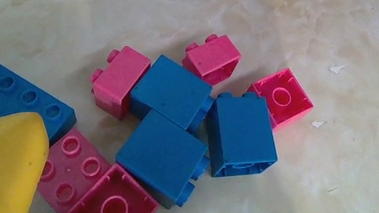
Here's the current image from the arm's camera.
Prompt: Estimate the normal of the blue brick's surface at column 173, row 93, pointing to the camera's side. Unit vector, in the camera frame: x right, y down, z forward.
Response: [0.15, -0.37, -0.92]

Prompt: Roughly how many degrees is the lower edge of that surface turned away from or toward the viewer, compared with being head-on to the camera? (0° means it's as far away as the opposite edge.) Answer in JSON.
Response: {"direction": "toward", "degrees": 24}

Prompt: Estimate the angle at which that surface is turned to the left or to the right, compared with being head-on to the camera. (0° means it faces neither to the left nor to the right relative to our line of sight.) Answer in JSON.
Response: {"direction": "right", "degrees": 7}

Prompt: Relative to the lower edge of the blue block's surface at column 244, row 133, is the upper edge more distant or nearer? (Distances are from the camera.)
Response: more distant

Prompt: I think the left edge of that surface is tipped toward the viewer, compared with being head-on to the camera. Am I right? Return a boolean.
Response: true

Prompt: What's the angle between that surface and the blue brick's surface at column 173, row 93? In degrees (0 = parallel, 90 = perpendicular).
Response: 1°

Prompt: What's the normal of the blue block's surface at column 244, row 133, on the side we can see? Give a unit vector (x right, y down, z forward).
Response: [0.16, -0.37, -0.92]

